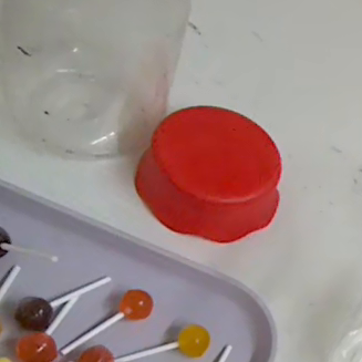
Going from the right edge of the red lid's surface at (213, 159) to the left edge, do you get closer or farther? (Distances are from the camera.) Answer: Closer
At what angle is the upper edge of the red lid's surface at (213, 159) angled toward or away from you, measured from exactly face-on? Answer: 38° away
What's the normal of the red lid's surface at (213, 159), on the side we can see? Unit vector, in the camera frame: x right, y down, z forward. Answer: x=0.11, y=-0.59, z=-0.80
